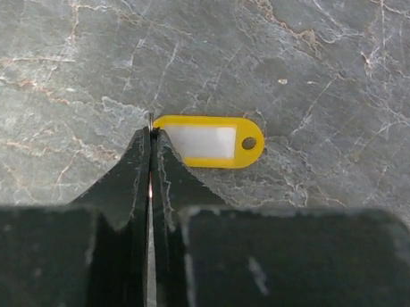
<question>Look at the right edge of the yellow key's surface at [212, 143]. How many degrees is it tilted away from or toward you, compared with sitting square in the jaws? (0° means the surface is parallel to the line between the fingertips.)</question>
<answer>Toward me by 2 degrees.</answer>
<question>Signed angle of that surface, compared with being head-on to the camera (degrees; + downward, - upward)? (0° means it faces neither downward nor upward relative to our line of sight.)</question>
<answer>8</answer>
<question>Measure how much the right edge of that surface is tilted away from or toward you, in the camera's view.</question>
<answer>Away from me by 6 degrees.</answer>
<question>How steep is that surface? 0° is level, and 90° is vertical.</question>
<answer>4 degrees.</answer>
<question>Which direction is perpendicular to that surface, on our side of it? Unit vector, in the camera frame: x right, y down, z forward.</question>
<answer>x=0.09, y=0.17, z=-0.98</answer>
